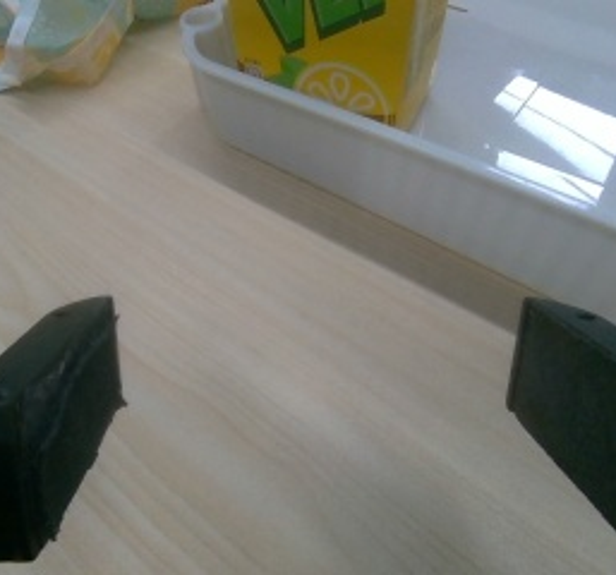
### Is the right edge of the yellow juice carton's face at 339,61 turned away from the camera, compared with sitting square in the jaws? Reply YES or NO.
NO

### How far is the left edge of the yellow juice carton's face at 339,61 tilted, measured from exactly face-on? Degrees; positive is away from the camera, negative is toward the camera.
24

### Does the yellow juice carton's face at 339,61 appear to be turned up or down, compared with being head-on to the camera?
down

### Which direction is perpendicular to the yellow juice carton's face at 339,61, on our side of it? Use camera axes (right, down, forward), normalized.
x=-0.41, y=0.75, z=-0.52

